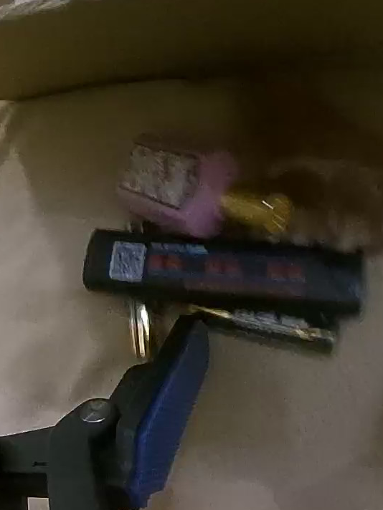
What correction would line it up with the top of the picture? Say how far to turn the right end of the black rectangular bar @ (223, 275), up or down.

turn it up by 5°

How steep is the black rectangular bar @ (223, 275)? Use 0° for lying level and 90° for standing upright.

6°

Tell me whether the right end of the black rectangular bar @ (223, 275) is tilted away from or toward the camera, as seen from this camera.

toward the camera

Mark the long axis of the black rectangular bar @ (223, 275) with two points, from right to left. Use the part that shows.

(363, 285) and (84, 259)

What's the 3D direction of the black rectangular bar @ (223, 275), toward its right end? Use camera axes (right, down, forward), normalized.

(0.94, 0.08, -0.33)

